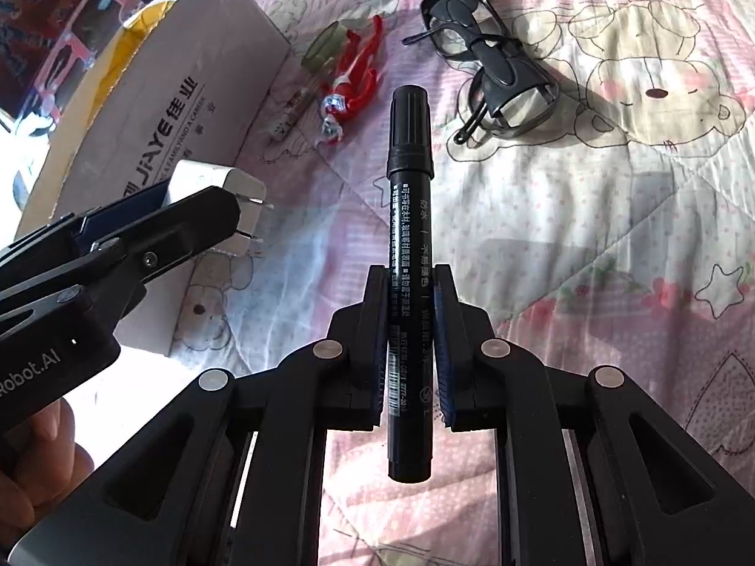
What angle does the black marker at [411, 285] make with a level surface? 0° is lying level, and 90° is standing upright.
8 degrees

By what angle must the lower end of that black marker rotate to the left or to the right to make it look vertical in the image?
turn it to the left by 1 degree

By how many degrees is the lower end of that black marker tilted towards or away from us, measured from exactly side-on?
towards us by 6 degrees

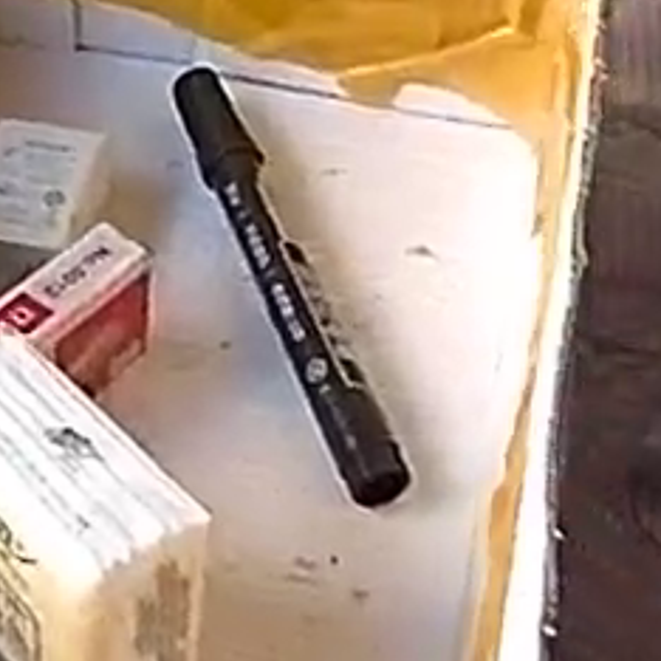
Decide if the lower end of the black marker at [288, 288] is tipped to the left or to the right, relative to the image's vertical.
to the right

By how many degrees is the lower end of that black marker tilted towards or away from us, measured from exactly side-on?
towards us by 37 degrees

